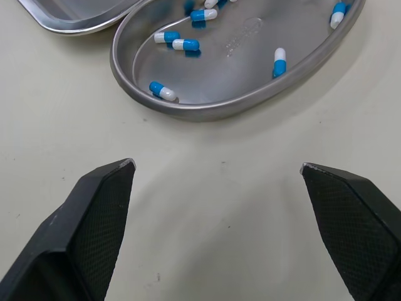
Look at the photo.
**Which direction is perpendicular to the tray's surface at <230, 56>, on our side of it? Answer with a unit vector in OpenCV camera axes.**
x=-0.18, y=-0.40, z=-0.90

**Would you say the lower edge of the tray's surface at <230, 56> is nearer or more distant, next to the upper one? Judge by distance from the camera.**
nearer

